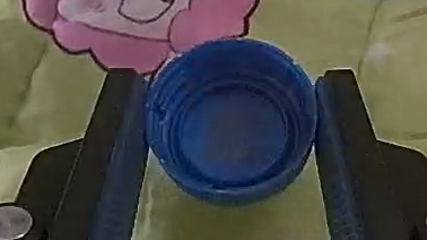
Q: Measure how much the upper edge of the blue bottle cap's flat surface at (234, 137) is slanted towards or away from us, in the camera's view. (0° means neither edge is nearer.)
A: Away by 4 degrees.
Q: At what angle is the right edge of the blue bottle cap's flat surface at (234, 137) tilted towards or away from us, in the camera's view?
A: Towards by 7 degrees.
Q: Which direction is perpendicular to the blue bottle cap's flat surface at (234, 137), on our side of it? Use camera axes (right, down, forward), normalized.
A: x=-0.15, y=-0.10, z=-0.98
